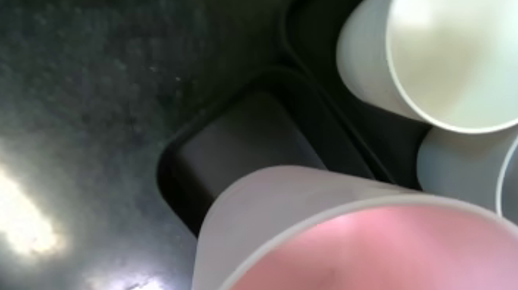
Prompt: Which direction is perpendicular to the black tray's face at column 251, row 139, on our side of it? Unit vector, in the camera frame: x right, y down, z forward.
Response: x=0.22, y=0.02, z=-0.98

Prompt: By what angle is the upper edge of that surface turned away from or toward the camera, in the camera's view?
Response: 1° toward

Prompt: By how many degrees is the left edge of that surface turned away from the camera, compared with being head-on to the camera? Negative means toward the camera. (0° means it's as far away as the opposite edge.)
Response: -12

